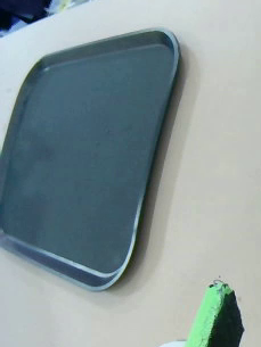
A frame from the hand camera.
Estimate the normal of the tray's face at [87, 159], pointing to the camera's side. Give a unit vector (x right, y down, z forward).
(-0.72, -0.24, -0.65)

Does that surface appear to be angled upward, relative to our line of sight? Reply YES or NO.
YES

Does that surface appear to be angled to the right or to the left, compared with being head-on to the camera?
To the left.

